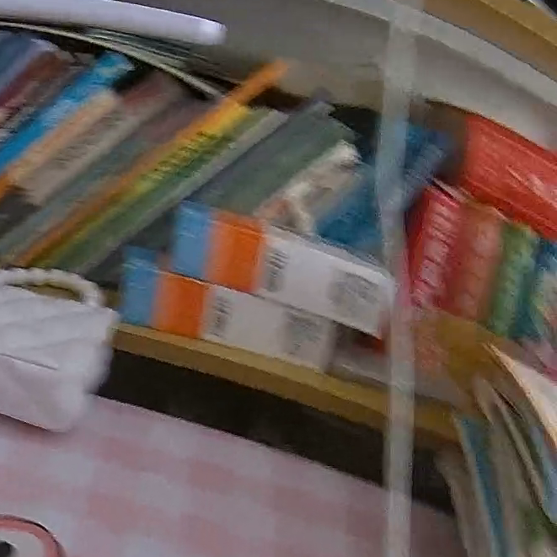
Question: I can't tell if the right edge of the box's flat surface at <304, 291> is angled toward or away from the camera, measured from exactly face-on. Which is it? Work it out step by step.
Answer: Normal (right, down, forward): x=0.10, y=0.23, z=-0.97
Result: away from the camera

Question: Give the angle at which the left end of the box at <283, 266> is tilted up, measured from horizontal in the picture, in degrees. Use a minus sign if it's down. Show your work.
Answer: Ends: left <172, 233>; right <391, 306>
Result: 18

